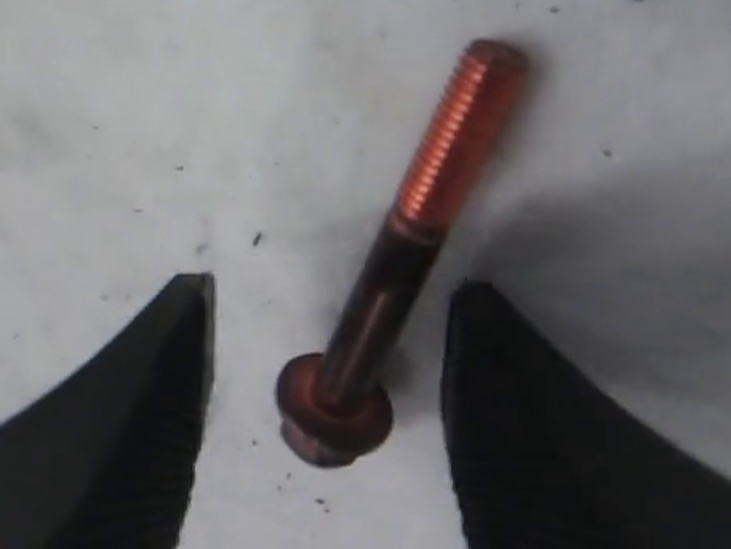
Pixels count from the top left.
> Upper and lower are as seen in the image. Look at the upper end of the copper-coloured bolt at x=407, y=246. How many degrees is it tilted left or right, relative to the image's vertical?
Right by 26 deg.
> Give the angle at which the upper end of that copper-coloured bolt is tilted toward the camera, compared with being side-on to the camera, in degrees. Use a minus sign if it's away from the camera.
32
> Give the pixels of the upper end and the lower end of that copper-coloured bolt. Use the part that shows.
x=505, y=44 and x=304, y=460
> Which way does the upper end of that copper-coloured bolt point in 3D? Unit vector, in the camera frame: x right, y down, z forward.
x=0.36, y=-0.76, z=-0.54
